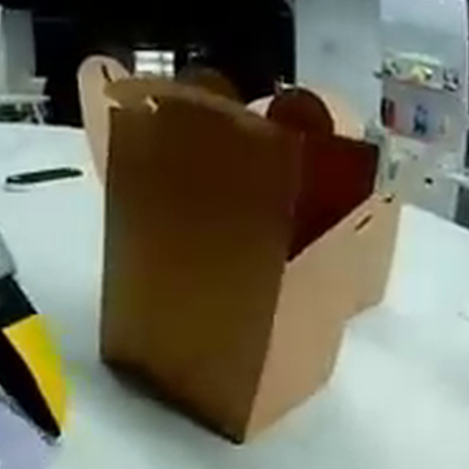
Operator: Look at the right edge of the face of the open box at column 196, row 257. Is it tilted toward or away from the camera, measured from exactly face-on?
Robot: Toward the camera.
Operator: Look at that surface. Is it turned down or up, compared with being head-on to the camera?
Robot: Down.
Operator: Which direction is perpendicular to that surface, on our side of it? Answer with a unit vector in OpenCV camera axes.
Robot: (-0.53, 0.14, -0.83)
